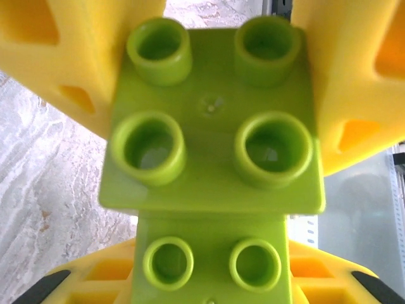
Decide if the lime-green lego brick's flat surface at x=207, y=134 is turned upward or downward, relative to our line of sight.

Upward

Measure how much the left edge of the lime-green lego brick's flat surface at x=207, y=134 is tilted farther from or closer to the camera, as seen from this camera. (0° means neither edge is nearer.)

3° farther from the camera

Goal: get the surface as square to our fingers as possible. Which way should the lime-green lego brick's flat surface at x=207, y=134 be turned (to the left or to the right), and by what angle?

Turn it 3° to the right

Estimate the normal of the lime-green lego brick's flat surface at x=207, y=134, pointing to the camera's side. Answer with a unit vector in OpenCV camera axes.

(-0.07, -0.18, -0.98)

